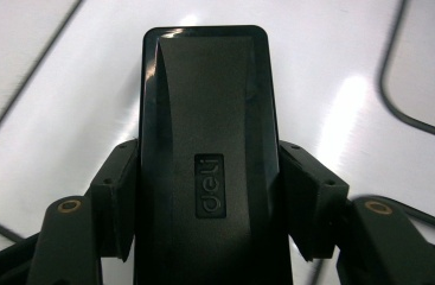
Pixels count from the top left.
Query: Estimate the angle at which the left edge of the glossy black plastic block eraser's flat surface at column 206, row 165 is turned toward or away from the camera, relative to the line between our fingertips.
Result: 1 degree toward.
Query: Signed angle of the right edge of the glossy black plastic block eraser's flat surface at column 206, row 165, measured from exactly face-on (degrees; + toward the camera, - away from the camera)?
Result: -6
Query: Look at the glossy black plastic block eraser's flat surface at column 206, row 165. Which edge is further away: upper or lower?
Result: Upper.
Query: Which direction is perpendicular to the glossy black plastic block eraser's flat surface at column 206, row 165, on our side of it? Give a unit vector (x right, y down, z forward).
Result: [0.14, -0.28, -0.95]
